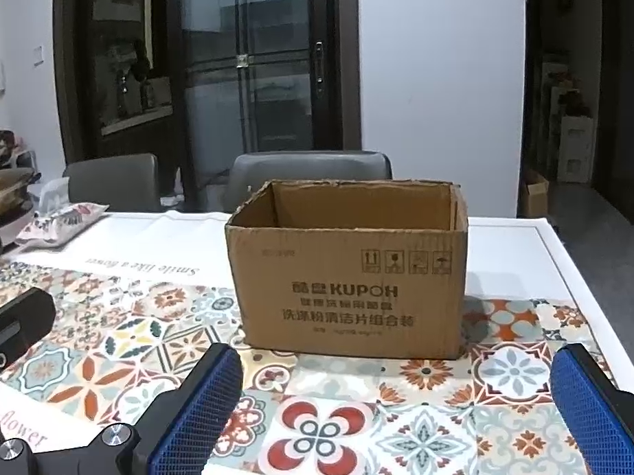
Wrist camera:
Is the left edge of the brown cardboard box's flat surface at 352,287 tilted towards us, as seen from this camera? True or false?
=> False.
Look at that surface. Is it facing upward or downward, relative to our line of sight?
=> Down.
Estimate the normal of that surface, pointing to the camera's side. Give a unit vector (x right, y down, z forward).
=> x=-0.24, y=0.44, z=-0.87
